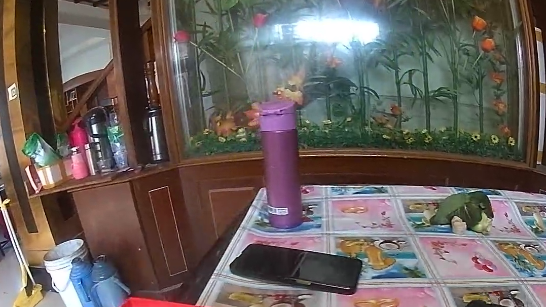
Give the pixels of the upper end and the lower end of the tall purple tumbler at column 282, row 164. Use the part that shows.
column 274, row 101 and column 288, row 228
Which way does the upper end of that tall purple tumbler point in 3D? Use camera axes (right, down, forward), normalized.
[-0.11, -0.98, -0.17]
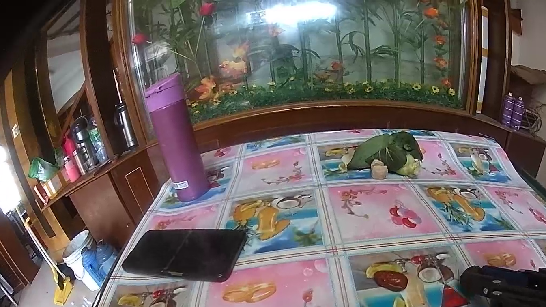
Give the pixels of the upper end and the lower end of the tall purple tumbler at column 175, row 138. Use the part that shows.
column 161, row 78 and column 195, row 199
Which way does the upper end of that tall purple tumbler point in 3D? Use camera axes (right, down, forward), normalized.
[-0.15, -0.93, -0.33]
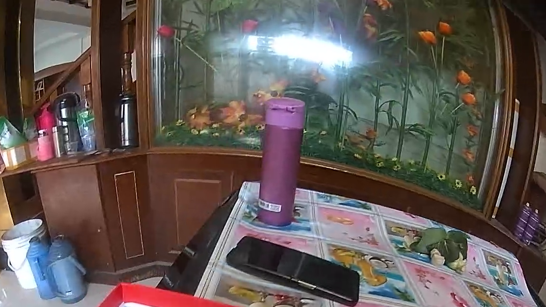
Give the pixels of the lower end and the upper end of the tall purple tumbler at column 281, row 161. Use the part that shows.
column 274, row 226 and column 286, row 97
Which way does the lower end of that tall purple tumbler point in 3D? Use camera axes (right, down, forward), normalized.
[-0.10, 0.98, 0.14]
